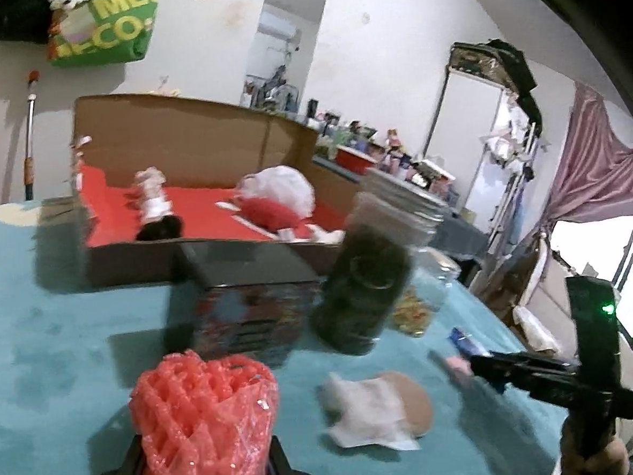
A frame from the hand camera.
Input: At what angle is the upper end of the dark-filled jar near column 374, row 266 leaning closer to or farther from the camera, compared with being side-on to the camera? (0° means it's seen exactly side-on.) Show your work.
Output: Ends: upper column 404, row 180; lower column 338, row 350
Axis, lower to upper (right, down, forward): (0.29, -0.92, -0.27)
Result: closer to the camera by 18°
